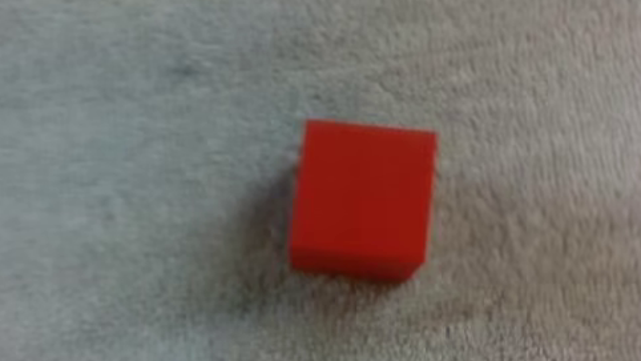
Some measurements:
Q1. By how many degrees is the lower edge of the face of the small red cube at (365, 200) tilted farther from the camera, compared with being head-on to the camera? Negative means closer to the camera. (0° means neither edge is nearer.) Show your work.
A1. Normal (right, down, forward): (0.05, -0.29, -0.96)
Result: -15

